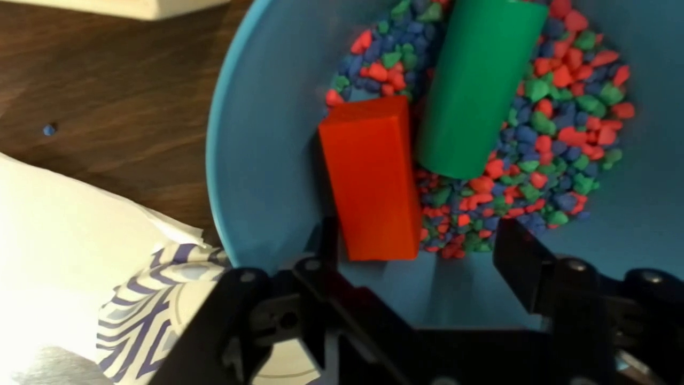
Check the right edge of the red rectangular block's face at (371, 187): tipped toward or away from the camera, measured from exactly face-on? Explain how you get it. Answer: Normal (right, down, forward): [-0.20, 0.44, -0.88]
Result: Toward the camera
